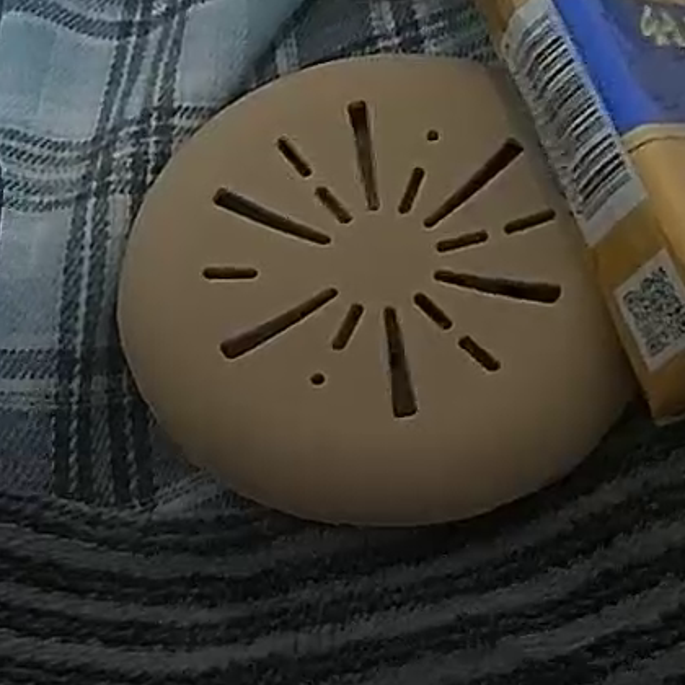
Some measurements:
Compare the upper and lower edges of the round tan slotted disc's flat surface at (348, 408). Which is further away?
Upper
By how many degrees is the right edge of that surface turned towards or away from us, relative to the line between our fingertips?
Towards by 7 deg
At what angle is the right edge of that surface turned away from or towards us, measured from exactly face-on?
Towards by 10 deg
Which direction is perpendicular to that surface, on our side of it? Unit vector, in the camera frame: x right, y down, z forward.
[-0.16, -0.38, -0.91]
